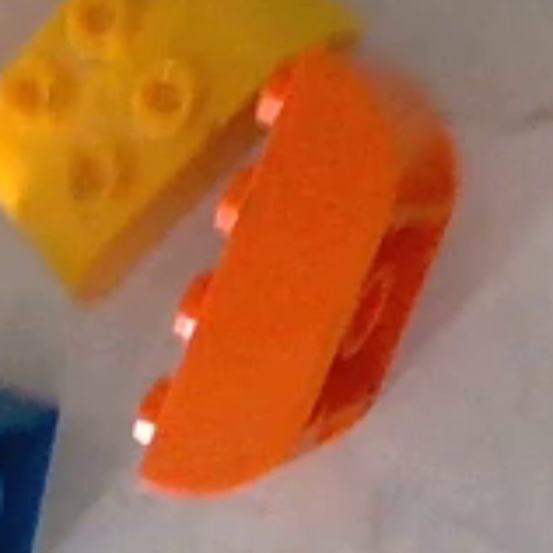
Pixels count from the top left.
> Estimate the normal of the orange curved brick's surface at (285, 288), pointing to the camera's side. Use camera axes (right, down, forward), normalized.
x=-0.38, y=0.06, z=-0.92
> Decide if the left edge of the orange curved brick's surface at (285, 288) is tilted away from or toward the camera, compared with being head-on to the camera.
away from the camera
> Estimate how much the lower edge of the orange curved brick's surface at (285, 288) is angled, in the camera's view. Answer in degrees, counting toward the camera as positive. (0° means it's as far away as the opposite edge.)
-4
